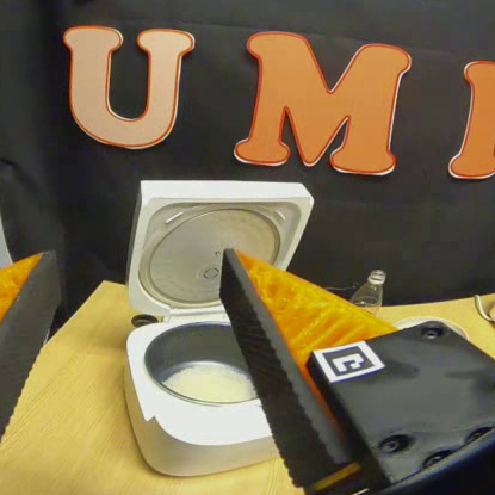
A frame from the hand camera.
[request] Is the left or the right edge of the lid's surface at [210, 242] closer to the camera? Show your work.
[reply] Normal (right, down, forward): (0.34, 0.63, -0.70)
Result: The left edge.
